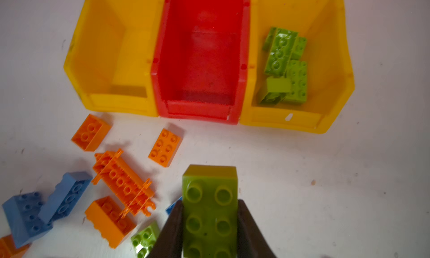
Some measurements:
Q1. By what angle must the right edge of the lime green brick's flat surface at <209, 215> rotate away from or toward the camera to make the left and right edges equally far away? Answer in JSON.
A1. {"turn": "away", "degrees": 4}

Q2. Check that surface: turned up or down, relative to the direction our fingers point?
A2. up

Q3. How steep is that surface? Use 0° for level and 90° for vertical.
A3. 11 deg

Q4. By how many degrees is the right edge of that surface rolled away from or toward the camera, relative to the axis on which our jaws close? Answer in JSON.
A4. {"direction": "toward", "degrees": 5}

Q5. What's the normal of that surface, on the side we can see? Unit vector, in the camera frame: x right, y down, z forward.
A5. x=-0.02, y=0.01, z=-1.00

